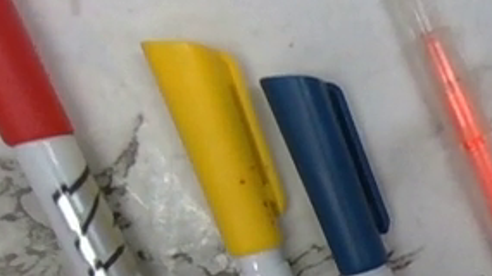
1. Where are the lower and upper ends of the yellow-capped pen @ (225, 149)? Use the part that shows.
(265, 251) and (181, 36)
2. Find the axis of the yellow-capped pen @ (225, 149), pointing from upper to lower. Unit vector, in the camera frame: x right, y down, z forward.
x=0.28, y=0.96, z=-0.01
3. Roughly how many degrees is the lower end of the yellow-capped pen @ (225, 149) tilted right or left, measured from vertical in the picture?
21 degrees right
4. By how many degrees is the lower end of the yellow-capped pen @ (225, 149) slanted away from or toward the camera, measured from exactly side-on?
0 degrees
